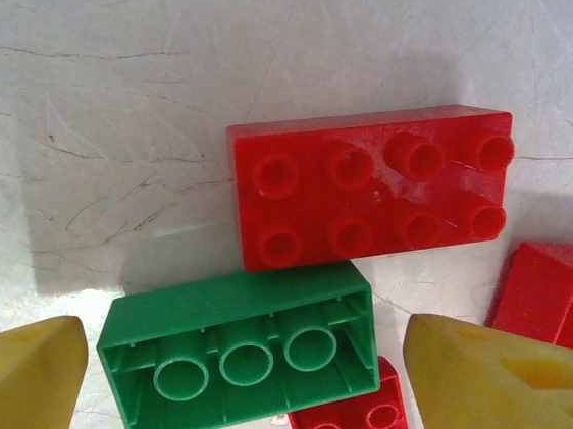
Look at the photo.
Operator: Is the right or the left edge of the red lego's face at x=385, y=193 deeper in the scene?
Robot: right
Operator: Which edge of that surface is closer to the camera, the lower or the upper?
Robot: upper
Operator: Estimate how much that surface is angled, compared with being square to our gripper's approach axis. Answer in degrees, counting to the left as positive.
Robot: -7
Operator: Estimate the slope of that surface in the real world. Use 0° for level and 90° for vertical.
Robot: 3 degrees
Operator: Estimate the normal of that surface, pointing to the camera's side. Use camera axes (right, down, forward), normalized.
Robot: [0.22, 0.30, -0.93]
